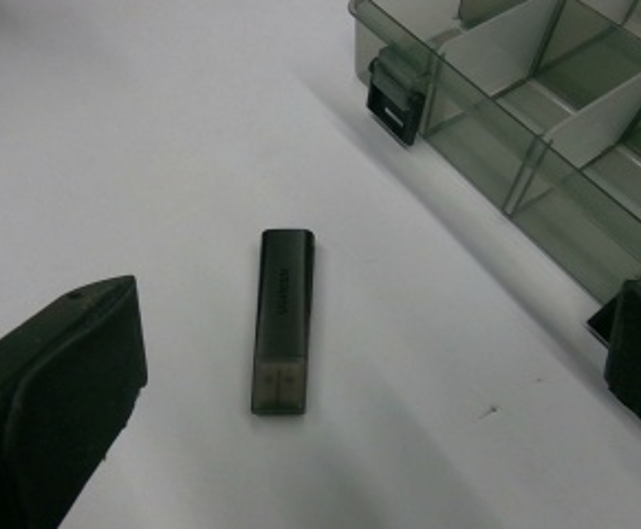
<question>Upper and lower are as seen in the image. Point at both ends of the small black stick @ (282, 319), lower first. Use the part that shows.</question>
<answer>(276, 413) and (287, 229)</answer>
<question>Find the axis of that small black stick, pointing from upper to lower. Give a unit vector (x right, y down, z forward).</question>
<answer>(-0.02, 0.89, -0.45)</answer>
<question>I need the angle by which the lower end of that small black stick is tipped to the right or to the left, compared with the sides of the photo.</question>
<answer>3° left</answer>
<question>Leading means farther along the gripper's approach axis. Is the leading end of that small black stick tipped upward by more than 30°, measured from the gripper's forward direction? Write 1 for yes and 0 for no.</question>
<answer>1</answer>
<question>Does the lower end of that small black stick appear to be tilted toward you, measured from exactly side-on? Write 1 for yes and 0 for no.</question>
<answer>1</answer>
